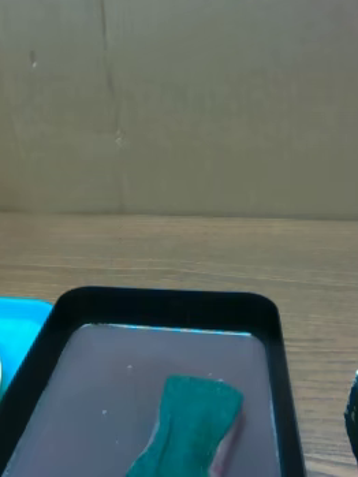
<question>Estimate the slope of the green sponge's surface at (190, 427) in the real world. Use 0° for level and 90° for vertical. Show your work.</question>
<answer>Normal (right, down, forward): [-0.10, -0.84, -0.53]
Up: [-0.03, -0.90, -0.44]
Result: 8°</answer>
